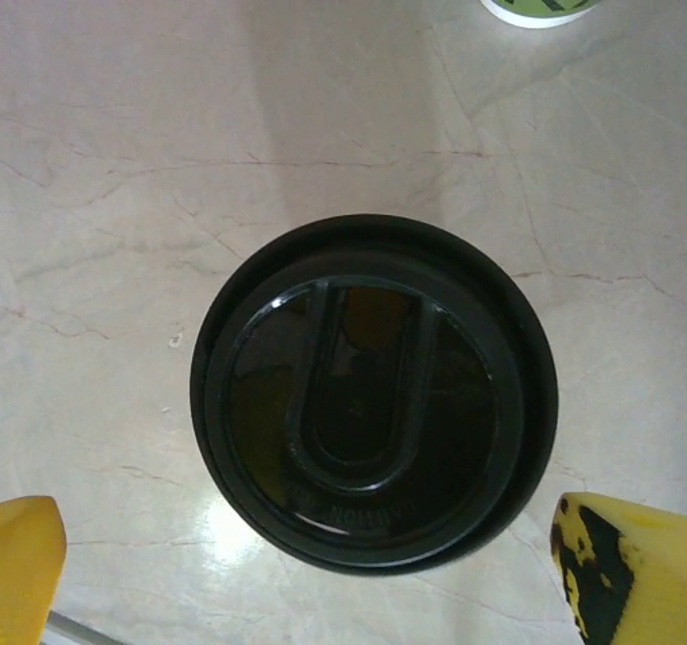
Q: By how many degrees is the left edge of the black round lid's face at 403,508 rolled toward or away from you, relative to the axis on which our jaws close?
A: 11° away from me
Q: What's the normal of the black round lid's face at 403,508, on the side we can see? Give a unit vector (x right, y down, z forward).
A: [-0.11, 0.04, -0.99]
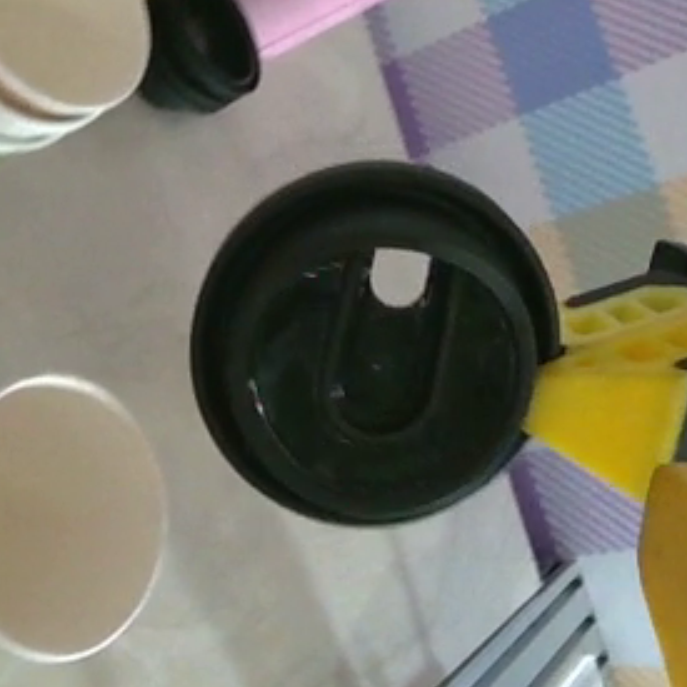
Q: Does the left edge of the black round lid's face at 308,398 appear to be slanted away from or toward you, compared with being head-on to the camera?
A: toward me
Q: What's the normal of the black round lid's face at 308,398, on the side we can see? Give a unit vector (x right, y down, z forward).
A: [0.18, 0.26, -0.95]
